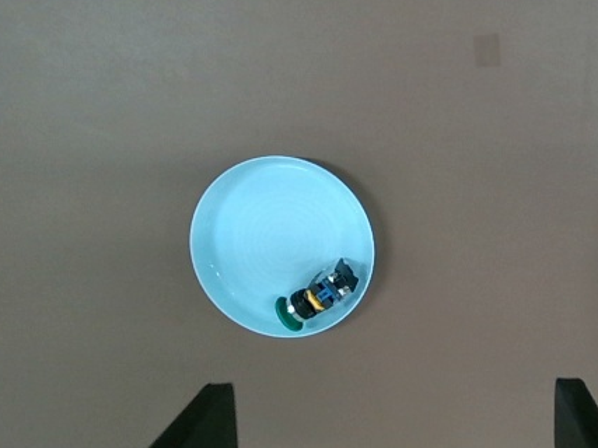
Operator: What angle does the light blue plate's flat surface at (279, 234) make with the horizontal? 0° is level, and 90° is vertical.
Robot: 1 degree
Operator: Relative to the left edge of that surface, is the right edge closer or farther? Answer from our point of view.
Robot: closer
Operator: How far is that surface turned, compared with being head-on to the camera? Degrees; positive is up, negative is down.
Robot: -14
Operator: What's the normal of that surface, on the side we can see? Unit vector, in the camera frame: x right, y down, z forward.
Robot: x=-0.28, y=0.22, z=-0.93
